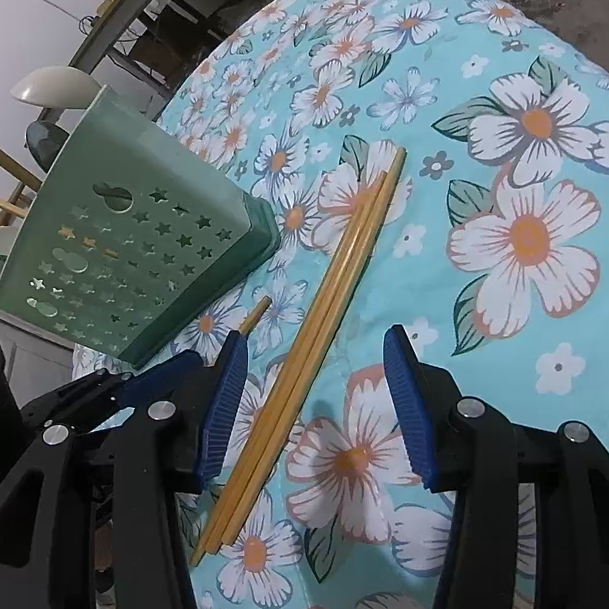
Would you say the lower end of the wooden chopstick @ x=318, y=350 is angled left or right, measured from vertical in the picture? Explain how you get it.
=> Ends: lower x=224, y=543; upper x=403, y=148
Result: left
